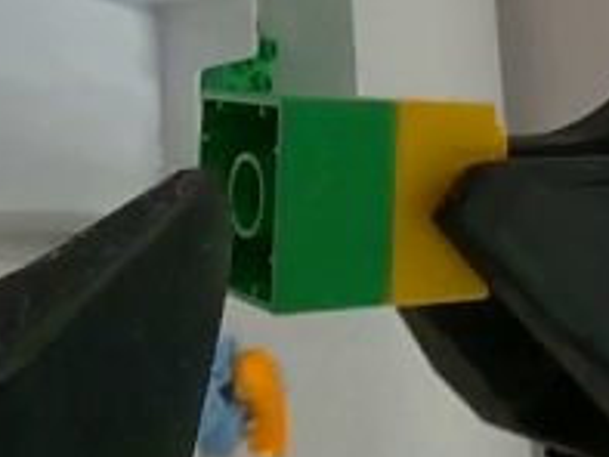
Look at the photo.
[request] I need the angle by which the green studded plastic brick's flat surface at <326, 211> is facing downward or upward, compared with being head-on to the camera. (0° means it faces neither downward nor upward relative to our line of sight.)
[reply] 4 degrees downward
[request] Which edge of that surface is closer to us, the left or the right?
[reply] the left edge
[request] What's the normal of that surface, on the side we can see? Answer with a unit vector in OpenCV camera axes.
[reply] [0.51, 0.08, -0.86]
